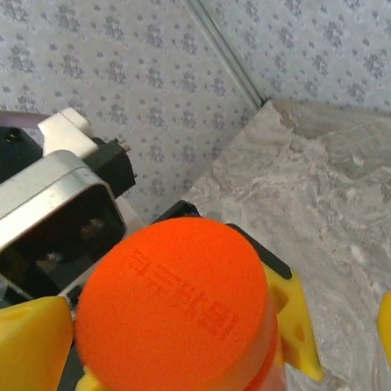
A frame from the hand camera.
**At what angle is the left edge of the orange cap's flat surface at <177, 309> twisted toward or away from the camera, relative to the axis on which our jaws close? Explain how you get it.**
Normal (right, down, forward): x=-0.12, y=-0.60, z=-0.79
Line between the fingertips: x=1.00, y=-0.02, z=-0.08
Result: away by 2 degrees

